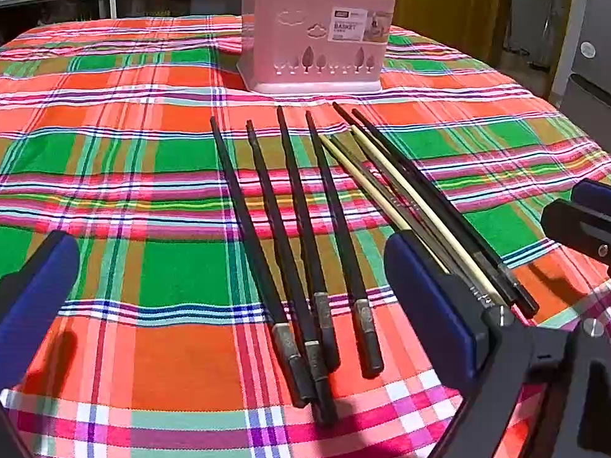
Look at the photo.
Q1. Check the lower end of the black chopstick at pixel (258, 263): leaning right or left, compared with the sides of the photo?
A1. right

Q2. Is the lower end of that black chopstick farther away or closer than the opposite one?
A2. closer

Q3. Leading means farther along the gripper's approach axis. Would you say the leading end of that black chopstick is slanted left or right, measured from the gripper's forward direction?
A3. left

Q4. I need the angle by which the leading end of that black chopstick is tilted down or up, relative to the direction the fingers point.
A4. up by 12°

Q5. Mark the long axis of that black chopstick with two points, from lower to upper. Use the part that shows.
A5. (306, 406) and (211, 116)

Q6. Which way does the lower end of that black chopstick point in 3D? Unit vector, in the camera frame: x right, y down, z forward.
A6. [0.33, 0.67, -0.67]

